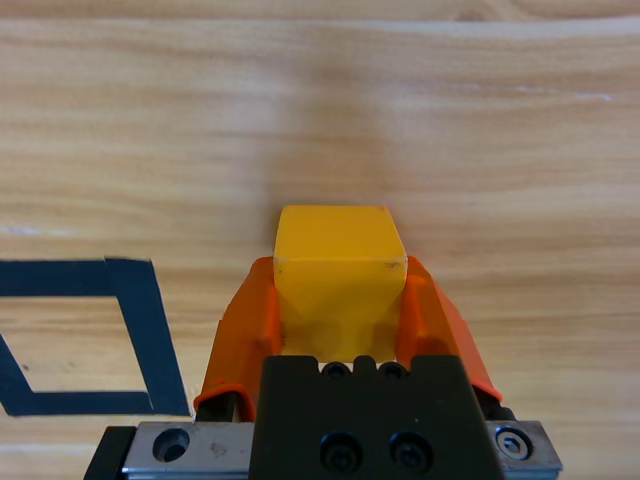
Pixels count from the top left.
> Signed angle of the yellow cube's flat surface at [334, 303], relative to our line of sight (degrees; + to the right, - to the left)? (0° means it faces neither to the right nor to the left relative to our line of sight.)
3
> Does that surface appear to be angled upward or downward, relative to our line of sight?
down
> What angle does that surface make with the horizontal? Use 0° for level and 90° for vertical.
2°
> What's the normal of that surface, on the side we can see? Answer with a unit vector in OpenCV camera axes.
x=0.01, y=0.47, z=-0.88
